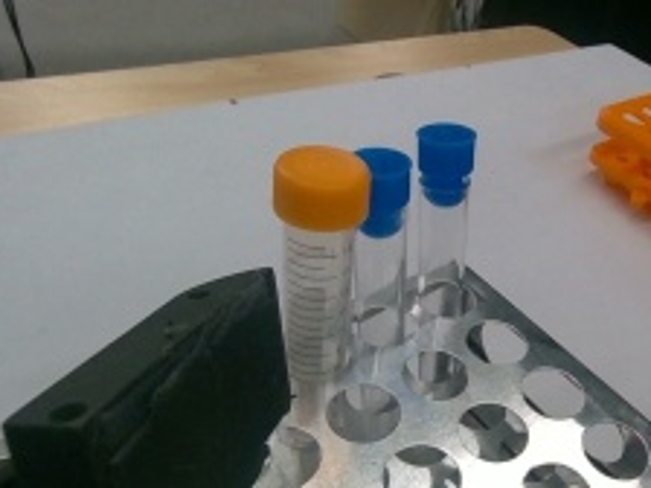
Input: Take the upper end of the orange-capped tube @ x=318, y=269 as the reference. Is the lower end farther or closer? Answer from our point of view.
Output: Farther
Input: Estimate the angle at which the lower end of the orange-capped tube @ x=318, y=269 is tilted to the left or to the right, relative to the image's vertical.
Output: 2 degrees to the left
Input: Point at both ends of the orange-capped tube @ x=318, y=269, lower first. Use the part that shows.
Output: x=314, y=393 and x=323, y=146
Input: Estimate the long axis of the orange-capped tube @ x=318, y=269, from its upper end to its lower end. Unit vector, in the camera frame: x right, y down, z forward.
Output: x=-0.04, y=0.79, z=0.62
